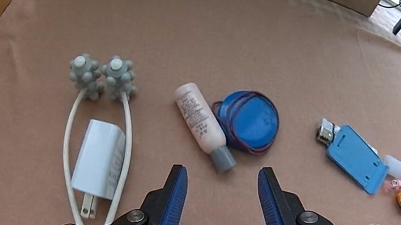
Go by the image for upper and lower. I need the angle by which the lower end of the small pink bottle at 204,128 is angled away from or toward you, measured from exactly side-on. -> 10 deg toward
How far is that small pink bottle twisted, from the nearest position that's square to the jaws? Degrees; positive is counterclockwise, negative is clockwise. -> 32
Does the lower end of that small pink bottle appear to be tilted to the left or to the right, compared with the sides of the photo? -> right
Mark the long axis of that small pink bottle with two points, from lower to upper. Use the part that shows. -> 227,169 and 182,85
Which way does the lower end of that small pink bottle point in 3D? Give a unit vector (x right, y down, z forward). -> x=0.46, y=0.86, z=-0.23
